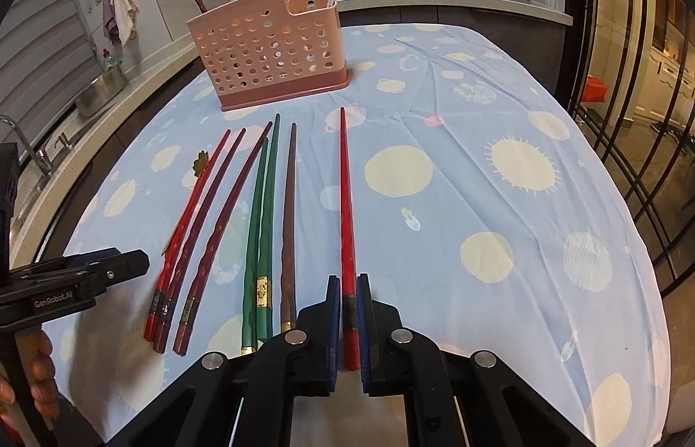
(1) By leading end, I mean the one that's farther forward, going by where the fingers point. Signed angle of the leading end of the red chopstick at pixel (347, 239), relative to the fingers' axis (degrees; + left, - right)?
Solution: 3
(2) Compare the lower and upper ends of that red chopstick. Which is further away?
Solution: the upper end
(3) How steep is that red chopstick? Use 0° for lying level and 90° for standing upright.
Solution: 2°
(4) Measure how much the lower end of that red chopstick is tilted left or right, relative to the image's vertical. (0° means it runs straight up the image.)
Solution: right by 2°
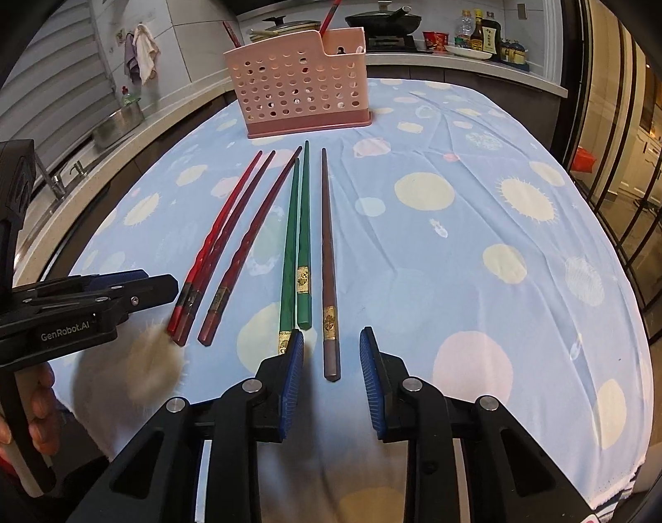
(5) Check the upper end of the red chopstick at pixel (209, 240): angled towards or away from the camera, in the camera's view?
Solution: away from the camera
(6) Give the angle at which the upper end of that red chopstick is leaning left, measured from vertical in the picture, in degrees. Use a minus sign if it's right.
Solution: -27
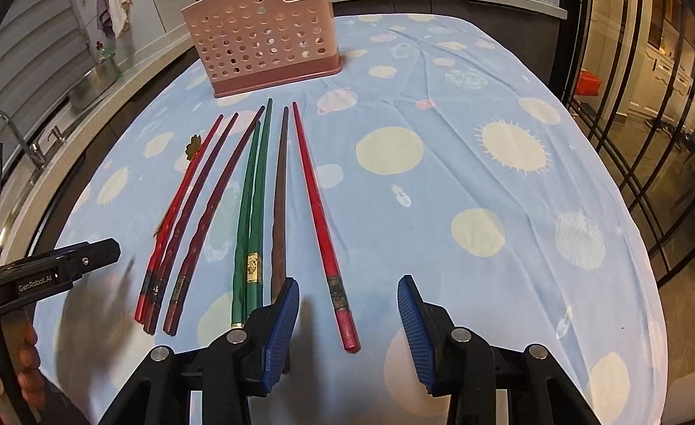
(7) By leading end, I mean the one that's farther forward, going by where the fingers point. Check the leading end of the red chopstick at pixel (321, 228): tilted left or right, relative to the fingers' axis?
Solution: left
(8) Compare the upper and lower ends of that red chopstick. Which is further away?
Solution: the upper end
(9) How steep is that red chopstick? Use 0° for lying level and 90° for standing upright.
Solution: 0°
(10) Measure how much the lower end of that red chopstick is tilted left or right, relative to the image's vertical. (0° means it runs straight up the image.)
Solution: right by 13°
